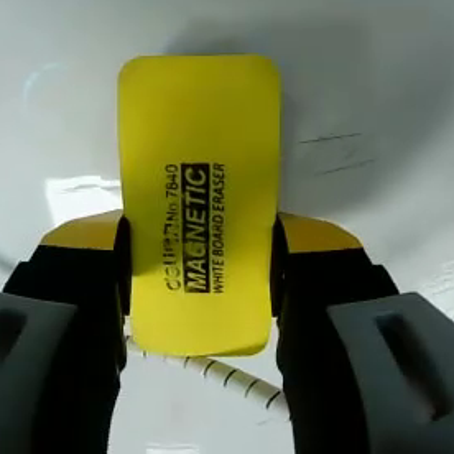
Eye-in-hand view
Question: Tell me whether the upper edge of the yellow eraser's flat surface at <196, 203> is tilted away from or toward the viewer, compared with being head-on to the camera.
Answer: Toward

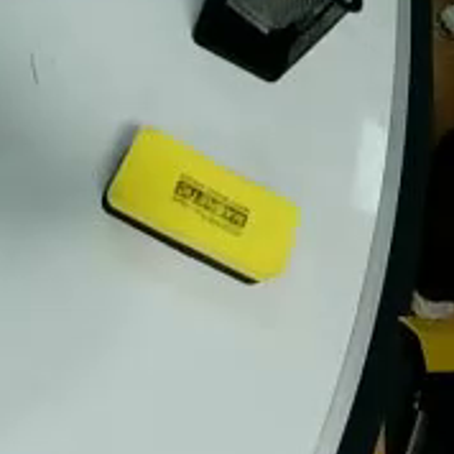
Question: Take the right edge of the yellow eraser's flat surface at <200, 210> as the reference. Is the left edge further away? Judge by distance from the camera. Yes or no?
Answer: No

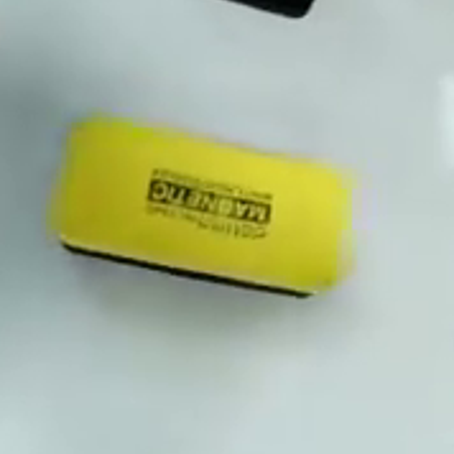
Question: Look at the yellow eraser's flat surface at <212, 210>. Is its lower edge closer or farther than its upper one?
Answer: Closer

